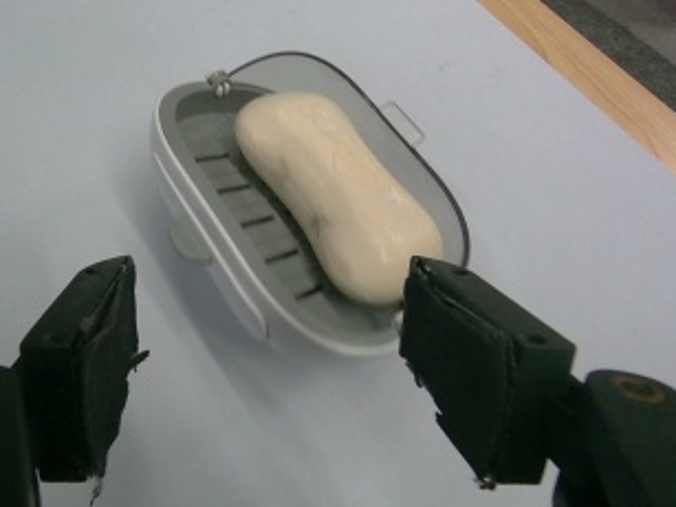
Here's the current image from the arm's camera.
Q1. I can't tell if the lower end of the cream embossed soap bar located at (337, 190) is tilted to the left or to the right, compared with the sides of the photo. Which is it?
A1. right

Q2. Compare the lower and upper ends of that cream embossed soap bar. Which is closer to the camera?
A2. lower

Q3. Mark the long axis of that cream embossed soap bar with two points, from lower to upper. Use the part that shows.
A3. (413, 288) and (260, 92)

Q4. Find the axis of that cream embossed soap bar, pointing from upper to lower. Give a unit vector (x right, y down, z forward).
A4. (0.58, 0.79, -0.20)

